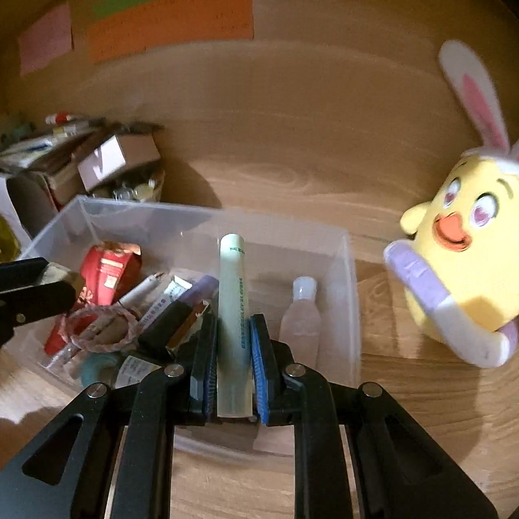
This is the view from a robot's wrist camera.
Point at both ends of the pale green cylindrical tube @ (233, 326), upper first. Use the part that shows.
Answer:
(232, 233) and (235, 417)
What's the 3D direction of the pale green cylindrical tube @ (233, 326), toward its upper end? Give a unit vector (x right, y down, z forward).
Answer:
x=-0.08, y=-0.79, z=0.61
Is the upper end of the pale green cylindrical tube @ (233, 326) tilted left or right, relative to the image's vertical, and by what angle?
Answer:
1 deg left
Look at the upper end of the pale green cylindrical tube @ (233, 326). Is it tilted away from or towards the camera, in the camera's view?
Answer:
away
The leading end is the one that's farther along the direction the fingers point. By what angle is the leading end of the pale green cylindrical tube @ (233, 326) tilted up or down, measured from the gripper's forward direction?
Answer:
37 deg up
